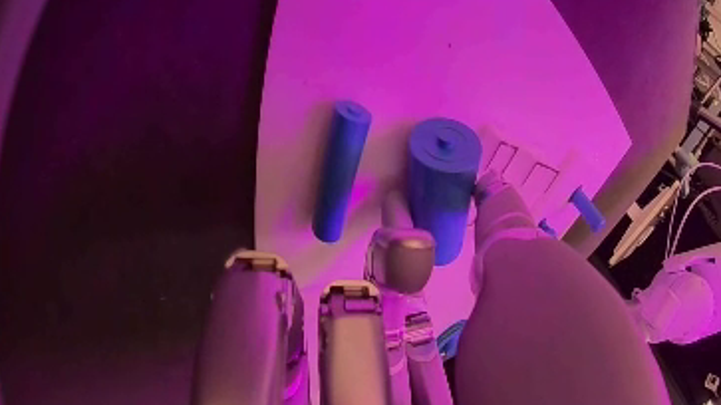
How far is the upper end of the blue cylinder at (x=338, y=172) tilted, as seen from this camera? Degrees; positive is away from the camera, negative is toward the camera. -32
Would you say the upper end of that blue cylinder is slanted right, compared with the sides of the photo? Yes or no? Yes
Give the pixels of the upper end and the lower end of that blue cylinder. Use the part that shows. (x=355, y=103) and (x=325, y=241)
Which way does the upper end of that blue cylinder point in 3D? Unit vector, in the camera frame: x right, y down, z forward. (0.26, -0.78, -0.56)
